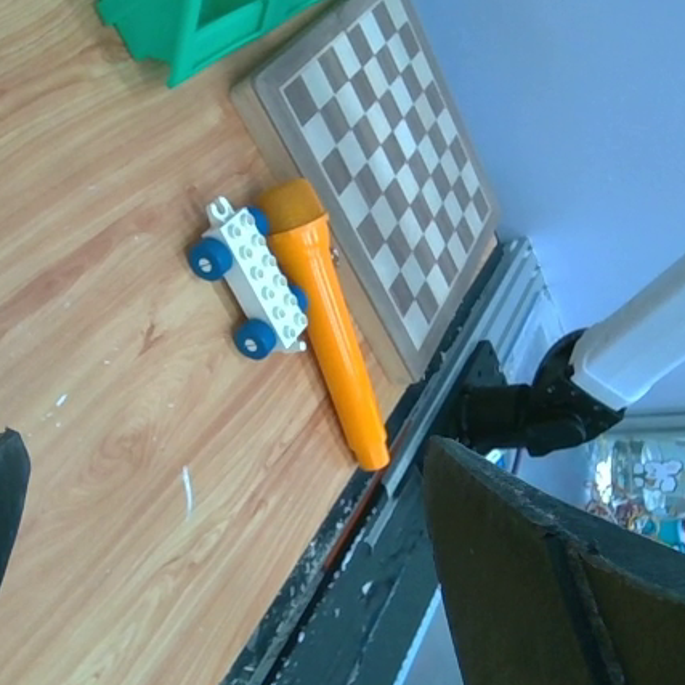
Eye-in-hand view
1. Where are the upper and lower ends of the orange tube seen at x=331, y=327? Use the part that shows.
x=285, y=184 and x=377, y=469
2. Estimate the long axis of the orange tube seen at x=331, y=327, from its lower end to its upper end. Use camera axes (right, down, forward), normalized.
x=-0.28, y=-0.88, z=-0.37
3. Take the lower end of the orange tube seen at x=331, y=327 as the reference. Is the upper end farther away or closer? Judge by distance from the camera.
Closer
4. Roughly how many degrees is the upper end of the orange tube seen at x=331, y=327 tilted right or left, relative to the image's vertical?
18° left
